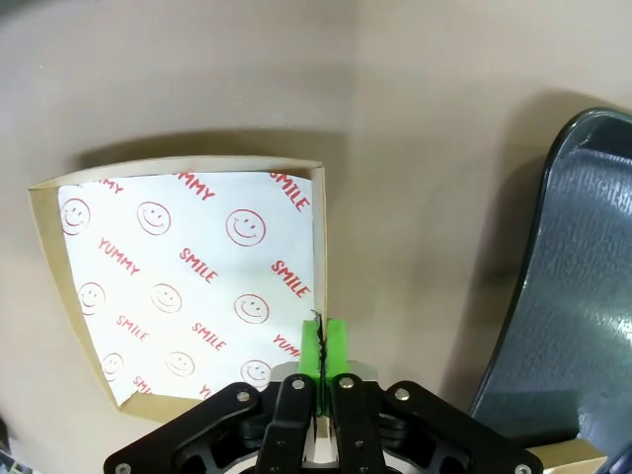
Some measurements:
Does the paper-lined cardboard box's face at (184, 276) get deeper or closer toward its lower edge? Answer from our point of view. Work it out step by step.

Normal (right, down, forward): x=-0.02, y=0.39, z=-0.92
Result: Deeper

